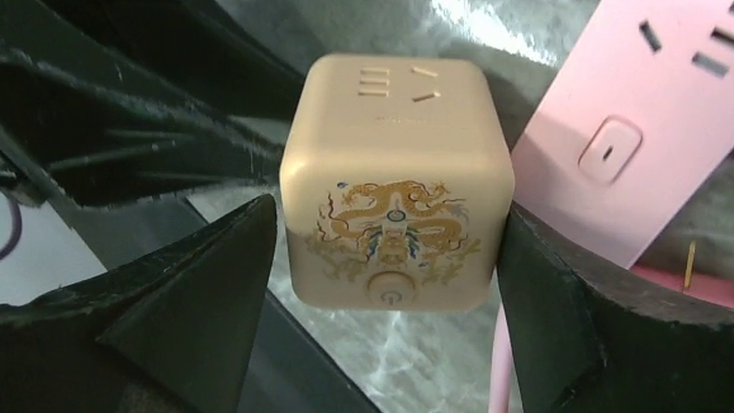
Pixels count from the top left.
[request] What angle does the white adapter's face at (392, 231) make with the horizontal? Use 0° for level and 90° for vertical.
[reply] 34 degrees
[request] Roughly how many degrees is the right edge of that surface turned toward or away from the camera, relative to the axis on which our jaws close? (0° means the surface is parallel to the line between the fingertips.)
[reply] 0 degrees
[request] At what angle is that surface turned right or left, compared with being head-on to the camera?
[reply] 1 degree left
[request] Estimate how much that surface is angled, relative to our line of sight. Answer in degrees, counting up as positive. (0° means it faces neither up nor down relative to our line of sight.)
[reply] -40
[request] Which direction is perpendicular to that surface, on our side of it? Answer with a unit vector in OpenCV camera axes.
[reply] [-0.06, 0.61, -0.79]
